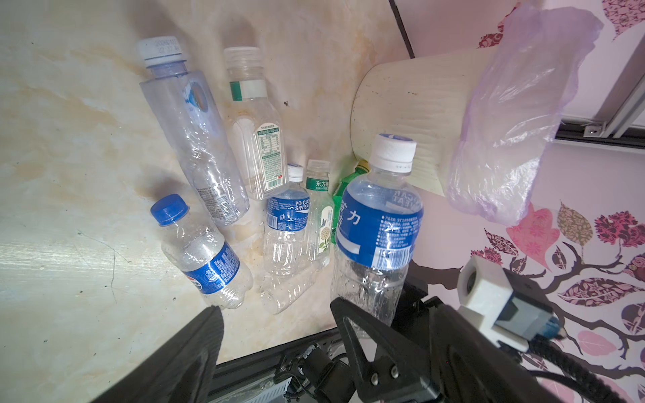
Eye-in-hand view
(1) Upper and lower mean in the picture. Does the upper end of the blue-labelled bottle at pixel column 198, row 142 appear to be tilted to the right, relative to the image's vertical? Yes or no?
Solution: No
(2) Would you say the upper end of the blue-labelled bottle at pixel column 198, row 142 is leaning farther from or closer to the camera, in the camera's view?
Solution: Closer
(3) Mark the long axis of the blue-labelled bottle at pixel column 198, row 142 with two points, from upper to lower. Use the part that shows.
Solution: column 153, row 37 and column 232, row 223
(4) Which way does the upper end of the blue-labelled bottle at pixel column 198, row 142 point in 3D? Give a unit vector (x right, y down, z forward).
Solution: (-0.18, -0.84, -0.51)
